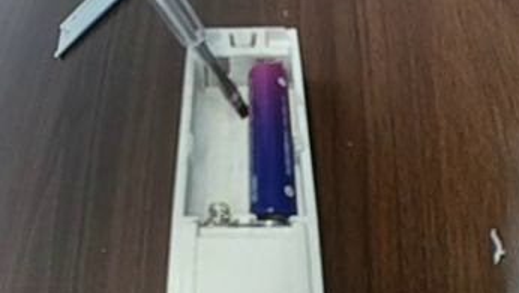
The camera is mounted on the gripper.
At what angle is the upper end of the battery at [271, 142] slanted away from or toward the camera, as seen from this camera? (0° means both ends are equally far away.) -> 36 degrees away.
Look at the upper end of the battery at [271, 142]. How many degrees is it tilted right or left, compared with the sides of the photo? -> 3 degrees left.
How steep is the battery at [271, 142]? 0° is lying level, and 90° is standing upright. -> 3 degrees.
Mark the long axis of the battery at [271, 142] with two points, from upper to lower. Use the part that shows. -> [266, 62] and [275, 222]
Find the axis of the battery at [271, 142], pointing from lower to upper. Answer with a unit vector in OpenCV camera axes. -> (-0.03, -0.82, 0.57)
